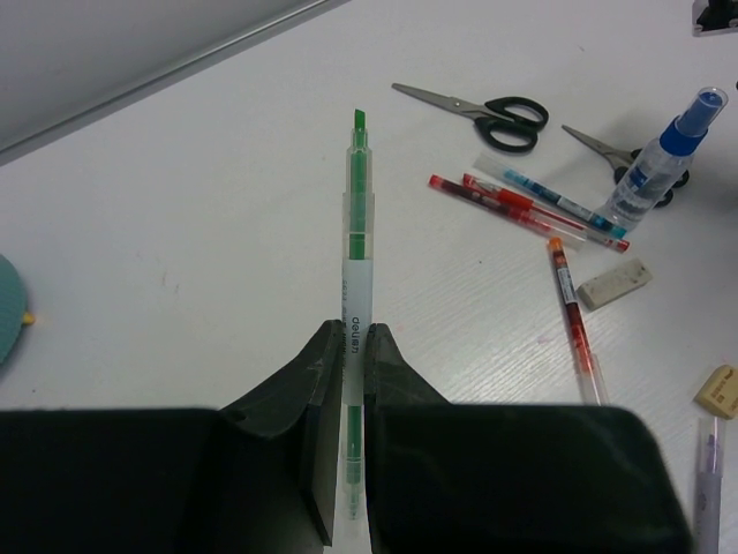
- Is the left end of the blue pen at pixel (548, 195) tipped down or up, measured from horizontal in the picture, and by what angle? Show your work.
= Ends: left (477, 158); right (623, 235)
Result: 28° up
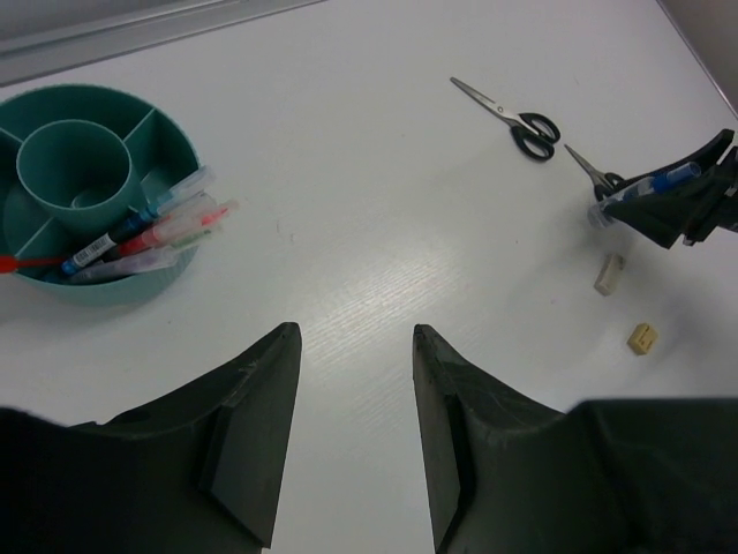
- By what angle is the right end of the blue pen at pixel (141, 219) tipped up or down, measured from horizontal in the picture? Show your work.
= Ends: right (212, 171); left (63, 272)
Result: 34° up
